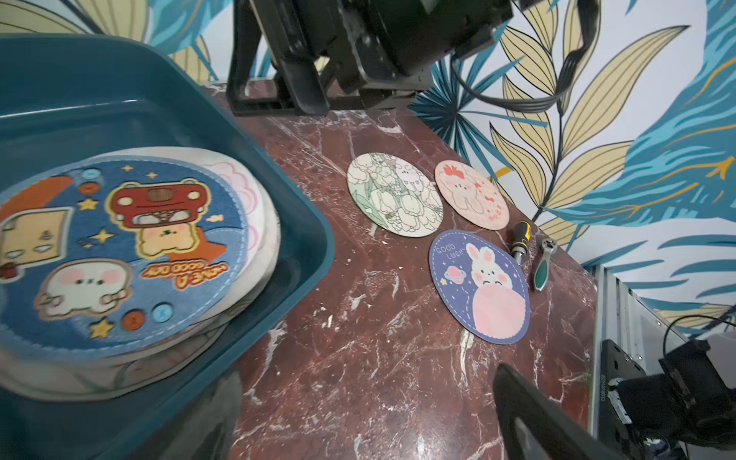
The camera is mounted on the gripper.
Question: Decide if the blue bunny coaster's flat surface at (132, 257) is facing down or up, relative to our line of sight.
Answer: up

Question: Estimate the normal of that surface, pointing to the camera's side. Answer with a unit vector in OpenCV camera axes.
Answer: [0.38, -0.53, -0.76]

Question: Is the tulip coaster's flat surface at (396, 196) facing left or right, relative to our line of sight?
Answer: right

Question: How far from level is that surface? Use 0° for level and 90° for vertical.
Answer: 0°

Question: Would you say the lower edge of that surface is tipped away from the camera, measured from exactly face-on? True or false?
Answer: false

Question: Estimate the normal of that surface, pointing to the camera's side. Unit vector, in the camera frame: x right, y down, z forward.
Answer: [0.38, -0.57, -0.73]

